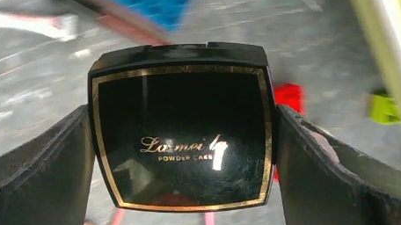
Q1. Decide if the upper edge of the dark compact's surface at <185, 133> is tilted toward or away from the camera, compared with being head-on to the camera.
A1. Toward the camera

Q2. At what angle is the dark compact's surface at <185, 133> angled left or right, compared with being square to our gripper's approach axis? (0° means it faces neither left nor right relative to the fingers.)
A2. Left by 1 deg

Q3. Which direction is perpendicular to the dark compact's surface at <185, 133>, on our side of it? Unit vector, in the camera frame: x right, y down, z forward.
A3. (0.01, 0.38, -0.92)

